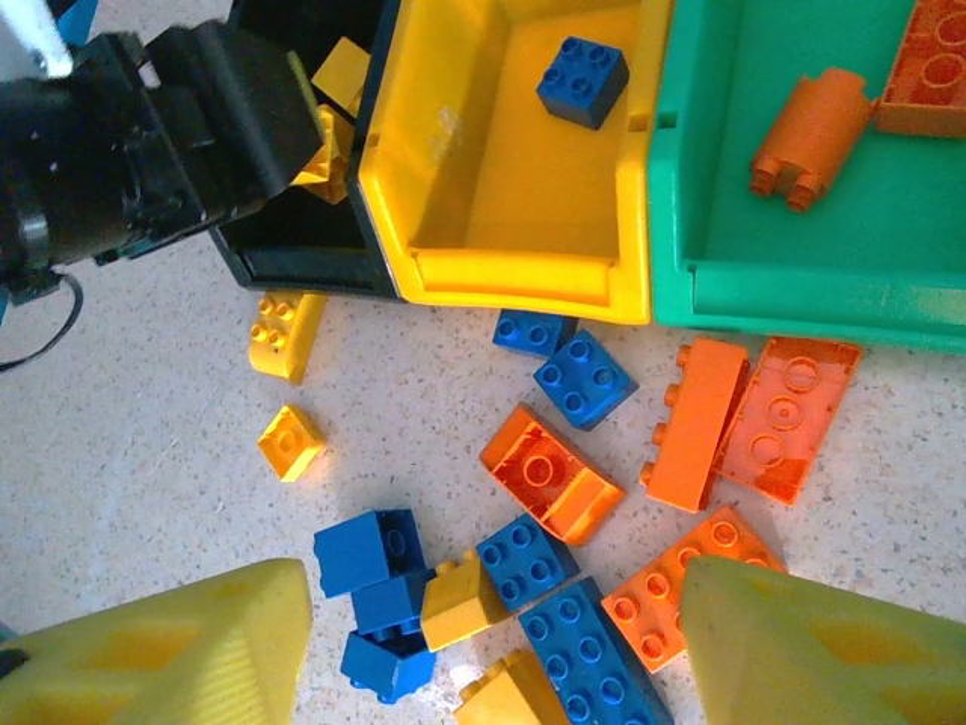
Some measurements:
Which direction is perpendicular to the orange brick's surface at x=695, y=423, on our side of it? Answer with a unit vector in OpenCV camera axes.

[-0.44, -0.19, -0.88]

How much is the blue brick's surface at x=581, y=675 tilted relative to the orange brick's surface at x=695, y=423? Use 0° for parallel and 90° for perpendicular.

2 deg

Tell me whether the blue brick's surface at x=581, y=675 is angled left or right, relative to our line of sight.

left

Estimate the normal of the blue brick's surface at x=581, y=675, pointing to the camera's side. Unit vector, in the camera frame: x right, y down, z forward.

[-0.42, -0.21, -0.89]

